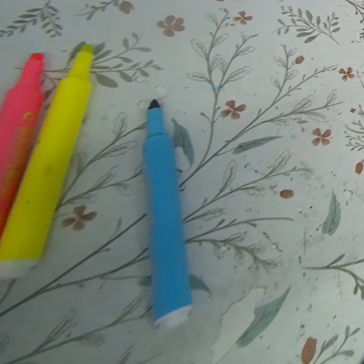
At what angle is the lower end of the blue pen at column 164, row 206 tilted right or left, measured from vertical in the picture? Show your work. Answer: Ends: lower column 174, row 325; upper column 155, row 99
Result: Right by 5 degrees.
